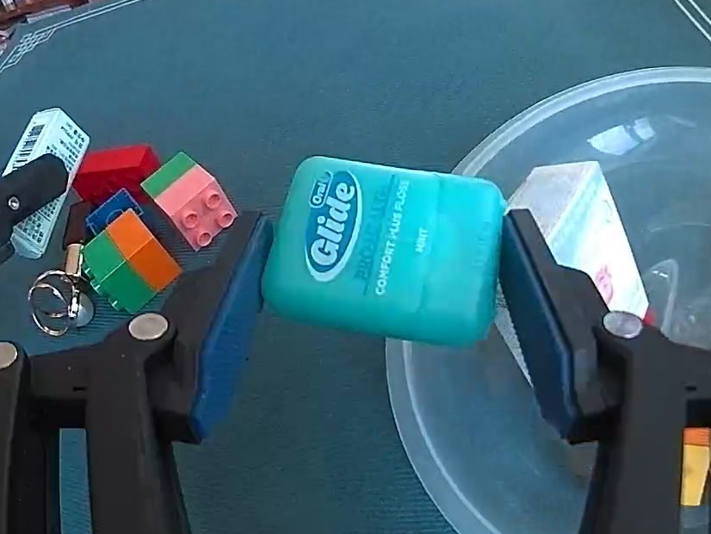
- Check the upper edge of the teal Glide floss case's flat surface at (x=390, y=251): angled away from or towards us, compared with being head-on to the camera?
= away from us
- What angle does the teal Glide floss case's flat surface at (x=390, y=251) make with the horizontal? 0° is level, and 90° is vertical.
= 22 degrees
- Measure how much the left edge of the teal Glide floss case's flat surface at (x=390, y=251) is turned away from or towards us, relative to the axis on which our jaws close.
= away from us by 3 degrees
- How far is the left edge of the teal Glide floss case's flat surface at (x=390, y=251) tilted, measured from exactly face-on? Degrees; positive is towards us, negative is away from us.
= -2
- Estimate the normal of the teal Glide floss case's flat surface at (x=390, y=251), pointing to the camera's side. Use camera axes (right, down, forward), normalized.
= [-0.09, -0.24, -0.97]
